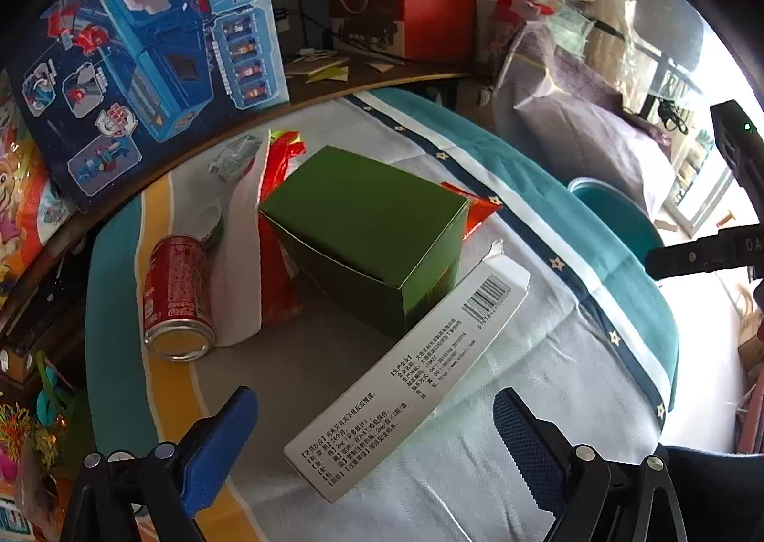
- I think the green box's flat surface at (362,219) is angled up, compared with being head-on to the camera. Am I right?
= yep
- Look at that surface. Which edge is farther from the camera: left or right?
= left
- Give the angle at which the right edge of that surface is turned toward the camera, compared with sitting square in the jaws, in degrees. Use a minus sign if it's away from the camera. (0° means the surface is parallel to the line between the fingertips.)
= 9
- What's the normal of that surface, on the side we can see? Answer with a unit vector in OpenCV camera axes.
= x=-0.11, y=-0.48, z=-0.87
